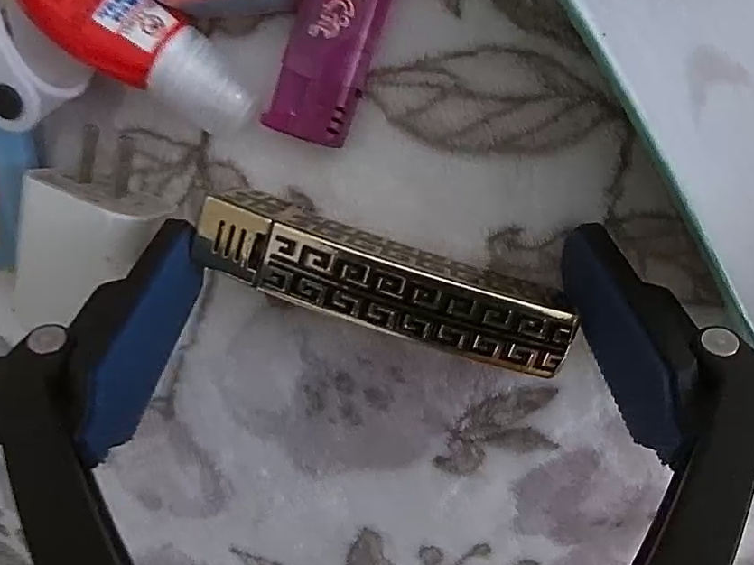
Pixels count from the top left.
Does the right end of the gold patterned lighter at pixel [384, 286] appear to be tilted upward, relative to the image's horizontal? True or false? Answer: false
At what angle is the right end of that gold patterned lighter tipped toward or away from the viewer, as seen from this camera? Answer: toward by 1°
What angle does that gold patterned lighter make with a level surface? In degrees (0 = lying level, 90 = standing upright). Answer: 4°
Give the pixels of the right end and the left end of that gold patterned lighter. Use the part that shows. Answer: [572, 342] and [200, 214]
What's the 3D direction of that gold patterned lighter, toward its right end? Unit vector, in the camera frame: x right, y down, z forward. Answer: [0.94, 0.34, -0.03]
